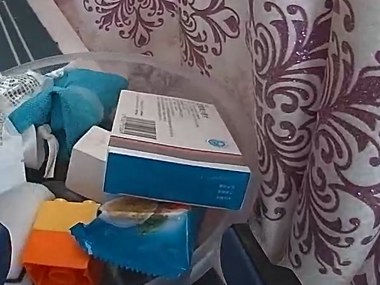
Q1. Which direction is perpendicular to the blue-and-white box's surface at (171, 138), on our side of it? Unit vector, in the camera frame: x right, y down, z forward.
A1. [0.21, -0.91, -0.36]

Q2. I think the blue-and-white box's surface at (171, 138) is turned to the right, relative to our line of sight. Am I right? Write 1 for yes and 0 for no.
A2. 1

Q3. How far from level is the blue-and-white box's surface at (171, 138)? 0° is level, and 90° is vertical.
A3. 23°

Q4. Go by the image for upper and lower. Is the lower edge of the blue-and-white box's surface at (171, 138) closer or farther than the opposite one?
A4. Closer

